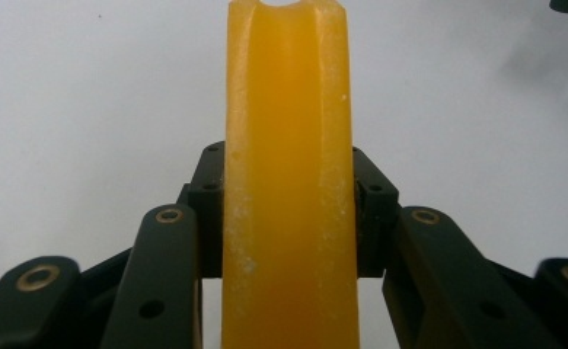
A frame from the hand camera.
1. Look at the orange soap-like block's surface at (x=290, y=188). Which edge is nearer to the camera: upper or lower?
Lower.
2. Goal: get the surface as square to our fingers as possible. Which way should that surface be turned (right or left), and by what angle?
Turn it left by 1°.
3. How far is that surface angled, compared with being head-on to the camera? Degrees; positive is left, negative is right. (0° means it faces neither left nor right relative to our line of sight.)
-6
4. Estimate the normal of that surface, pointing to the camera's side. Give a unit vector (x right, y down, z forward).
[0.09, -0.20, -0.98]
